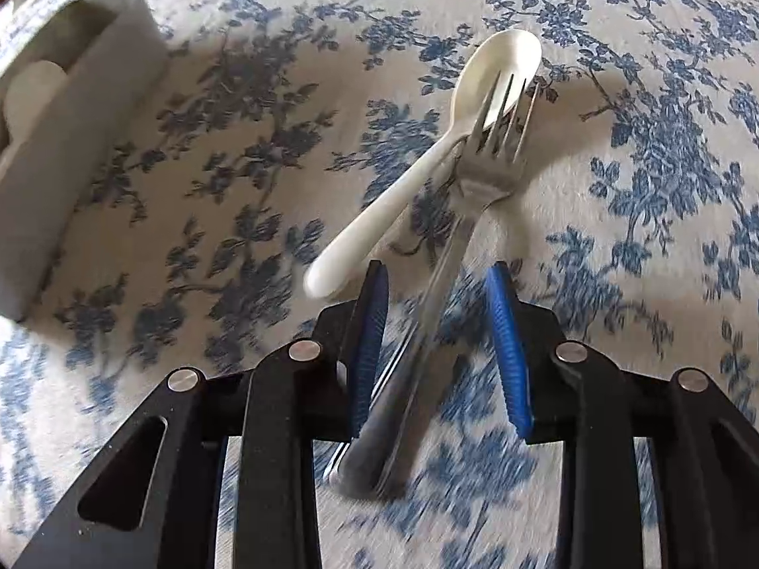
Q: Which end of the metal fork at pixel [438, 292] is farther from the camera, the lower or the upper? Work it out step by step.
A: Ends: upper [520, 81]; lower [347, 496]
Axis, lower to upper (right, down, forward): [0.42, -0.87, 0.25]
Result: The upper end.
